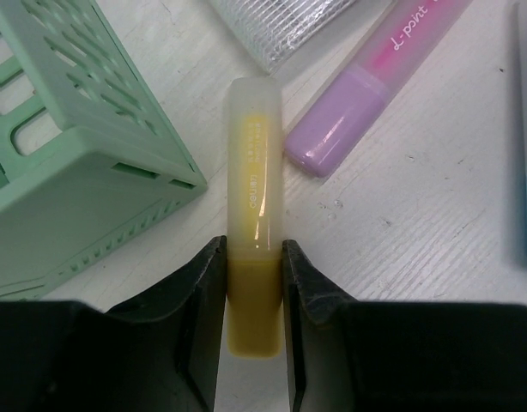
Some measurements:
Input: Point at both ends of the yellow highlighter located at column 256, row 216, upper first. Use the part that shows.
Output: column 254, row 77 and column 257, row 358
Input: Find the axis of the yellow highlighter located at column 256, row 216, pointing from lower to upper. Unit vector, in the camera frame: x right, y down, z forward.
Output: [-0.01, -1.00, 0.07]
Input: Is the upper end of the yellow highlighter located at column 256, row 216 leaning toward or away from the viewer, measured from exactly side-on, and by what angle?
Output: 3° away from the viewer
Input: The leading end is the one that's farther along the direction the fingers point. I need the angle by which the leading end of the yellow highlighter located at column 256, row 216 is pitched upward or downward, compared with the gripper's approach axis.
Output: 36° upward
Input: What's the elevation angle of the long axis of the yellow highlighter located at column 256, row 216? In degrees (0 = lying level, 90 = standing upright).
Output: 3°
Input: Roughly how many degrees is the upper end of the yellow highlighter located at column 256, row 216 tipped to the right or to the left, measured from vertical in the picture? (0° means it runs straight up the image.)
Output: 0°
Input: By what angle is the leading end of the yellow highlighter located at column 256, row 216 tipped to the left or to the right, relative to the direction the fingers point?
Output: 1° to the left
